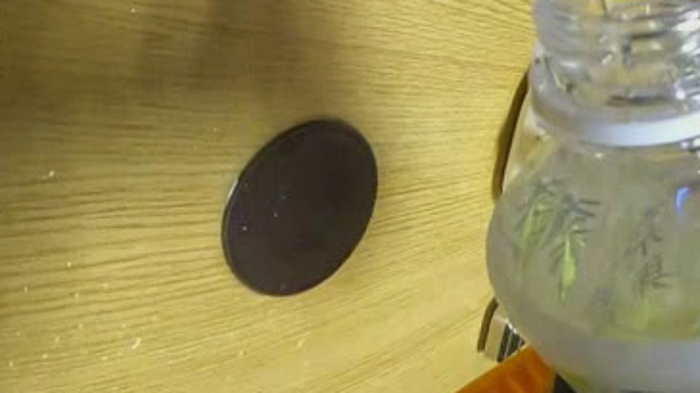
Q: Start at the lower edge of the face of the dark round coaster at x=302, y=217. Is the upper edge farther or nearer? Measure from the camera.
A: nearer
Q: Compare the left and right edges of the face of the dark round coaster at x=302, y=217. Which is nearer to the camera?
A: the left edge
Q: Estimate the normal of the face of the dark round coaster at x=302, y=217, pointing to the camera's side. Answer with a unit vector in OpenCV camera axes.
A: [0.70, 0.38, -0.60]
